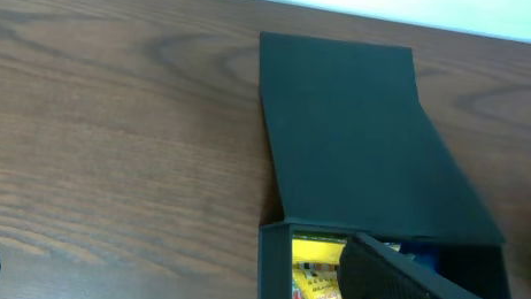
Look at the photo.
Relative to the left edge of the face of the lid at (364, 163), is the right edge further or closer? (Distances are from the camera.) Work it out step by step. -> Normal (right, down, forward): [0.27, -0.63, -0.72]
Result: Further
